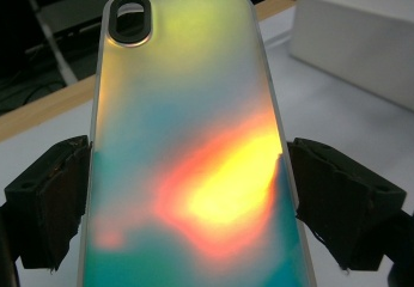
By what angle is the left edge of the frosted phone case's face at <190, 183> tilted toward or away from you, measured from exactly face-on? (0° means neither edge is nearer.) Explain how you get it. Normal (right, down, forward): x=0.14, y=-0.25, z=-0.96
Result: 5 deg toward
